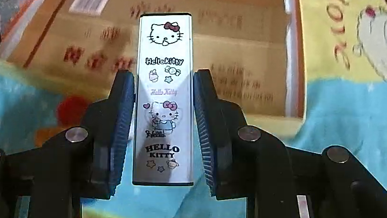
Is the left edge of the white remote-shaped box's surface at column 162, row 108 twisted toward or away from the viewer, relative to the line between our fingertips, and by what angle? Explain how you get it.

Normal (right, down, forward): x=-0.04, y=-0.25, z=-0.97
Line between the fingertips: x=1.00, y=-0.02, z=0.10
Result: 7 degrees away from the viewer

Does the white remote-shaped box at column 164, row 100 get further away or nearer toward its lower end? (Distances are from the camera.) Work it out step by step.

Ends: lower column 163, row 185; upper column 166, row 13
Axis, upper to lower (right, down, forward): x=0.03, y=0.97, z=-0.25
Result: nearer

